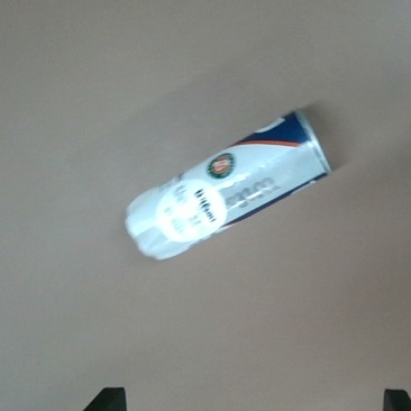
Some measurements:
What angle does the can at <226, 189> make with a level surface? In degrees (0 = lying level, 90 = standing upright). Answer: 1 deg
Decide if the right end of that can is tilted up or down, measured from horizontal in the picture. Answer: up
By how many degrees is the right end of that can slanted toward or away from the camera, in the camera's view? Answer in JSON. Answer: {"direction": "toward", "degrees": 12}
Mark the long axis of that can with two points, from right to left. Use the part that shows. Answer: <318, 140> and <133, 240>
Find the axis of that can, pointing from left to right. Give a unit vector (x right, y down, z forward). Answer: x=0.85, y=-0.47, z=-0.25
